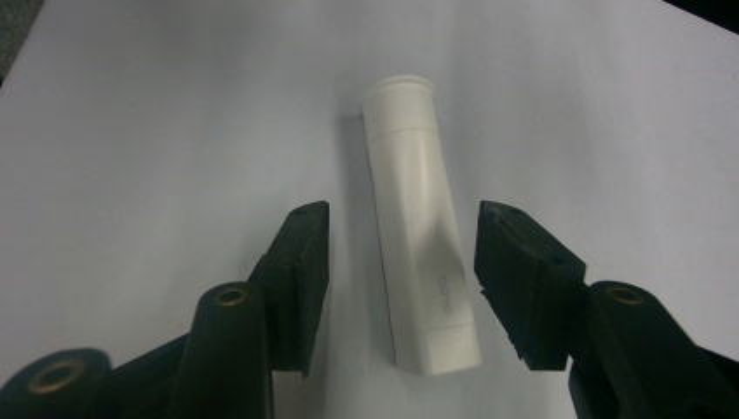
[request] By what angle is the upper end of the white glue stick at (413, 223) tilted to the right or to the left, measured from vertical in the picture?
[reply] left by 9 deg
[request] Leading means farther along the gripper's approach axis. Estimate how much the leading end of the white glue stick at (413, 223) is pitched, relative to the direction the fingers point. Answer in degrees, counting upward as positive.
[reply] 57
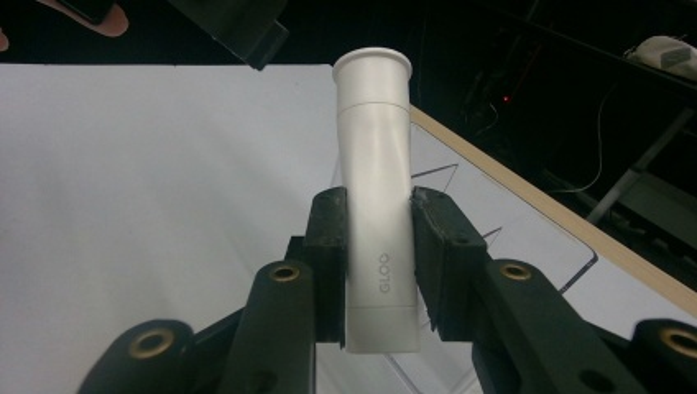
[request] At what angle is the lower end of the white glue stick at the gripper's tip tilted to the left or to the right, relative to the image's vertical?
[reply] right by 3 deg
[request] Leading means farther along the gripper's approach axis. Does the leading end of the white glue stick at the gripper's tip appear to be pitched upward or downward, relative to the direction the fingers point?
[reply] up
